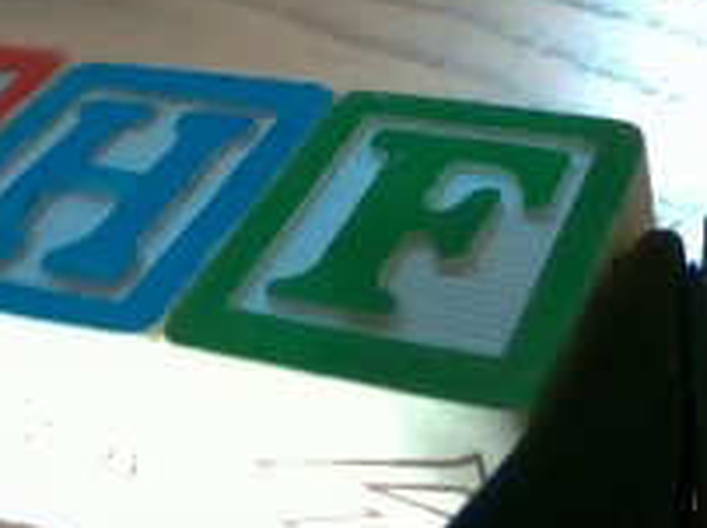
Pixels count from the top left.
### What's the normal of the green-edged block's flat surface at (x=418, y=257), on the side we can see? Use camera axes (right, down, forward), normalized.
[-0.25, -0.68, -0.69]

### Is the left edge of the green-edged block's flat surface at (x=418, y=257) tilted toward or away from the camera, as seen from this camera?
away

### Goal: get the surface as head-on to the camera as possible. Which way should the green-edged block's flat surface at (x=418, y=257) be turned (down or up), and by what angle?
turn it 44 deg down

